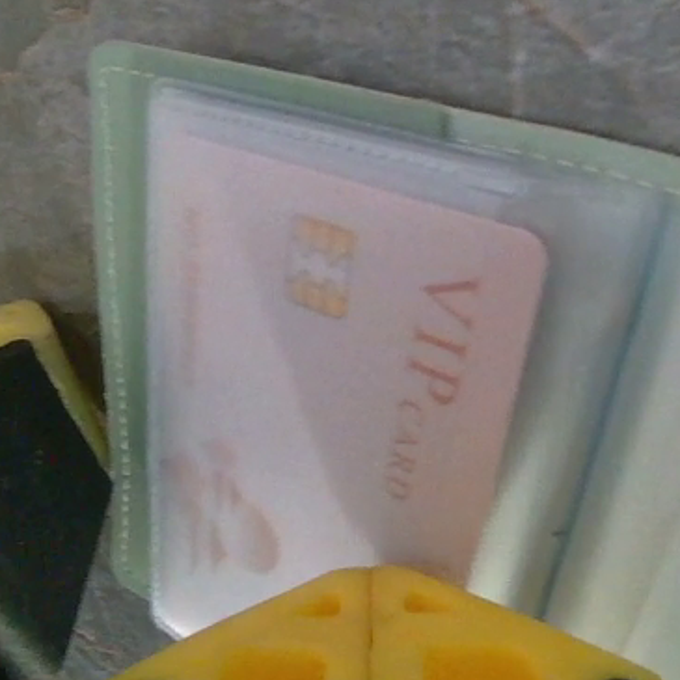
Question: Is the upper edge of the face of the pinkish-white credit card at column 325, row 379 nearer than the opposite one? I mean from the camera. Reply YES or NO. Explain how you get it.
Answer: Normal (right, down, forward): (-0.61, 0.25, -0.75)
Result: YES

